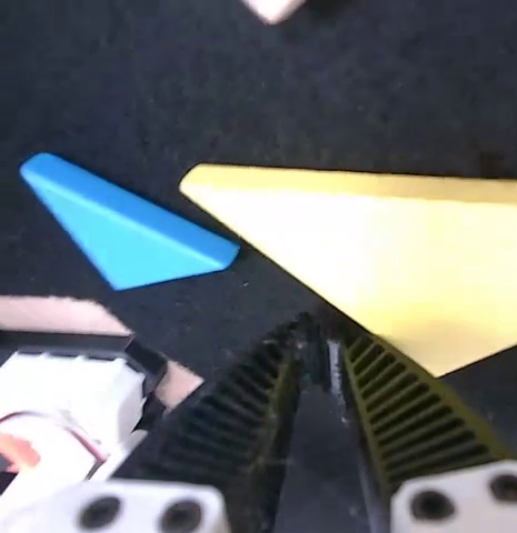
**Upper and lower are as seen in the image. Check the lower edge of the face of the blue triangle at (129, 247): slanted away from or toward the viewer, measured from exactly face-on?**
Away from the viewer

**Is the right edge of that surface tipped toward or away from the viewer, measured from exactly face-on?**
Toward the viewer

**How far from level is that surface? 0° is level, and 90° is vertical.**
3°

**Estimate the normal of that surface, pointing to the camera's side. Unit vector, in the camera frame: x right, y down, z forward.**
(-0.43, 0.62, -0.66)

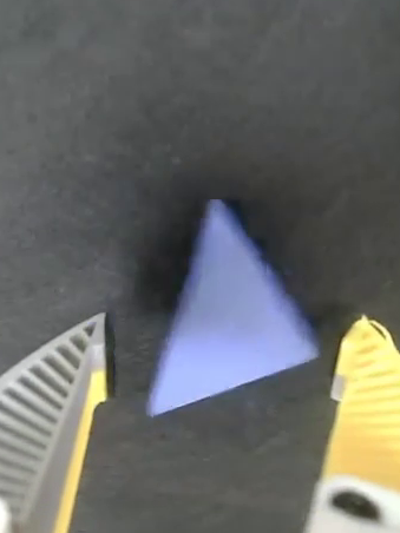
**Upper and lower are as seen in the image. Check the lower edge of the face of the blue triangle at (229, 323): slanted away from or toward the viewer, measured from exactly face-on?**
Away from the viewer

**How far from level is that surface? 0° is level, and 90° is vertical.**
6°

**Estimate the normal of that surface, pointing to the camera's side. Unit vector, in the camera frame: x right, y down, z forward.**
(-0.06, 0.56, -0.82)

